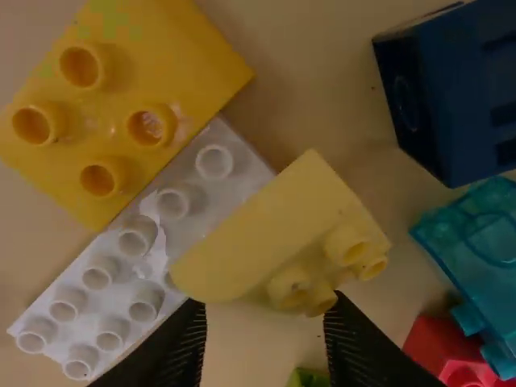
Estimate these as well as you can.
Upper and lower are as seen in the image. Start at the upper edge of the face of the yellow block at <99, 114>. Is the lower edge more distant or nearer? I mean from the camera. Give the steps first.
Normal (right, down, forward): (0.02, 0.35, -0.94)
Result: more distant

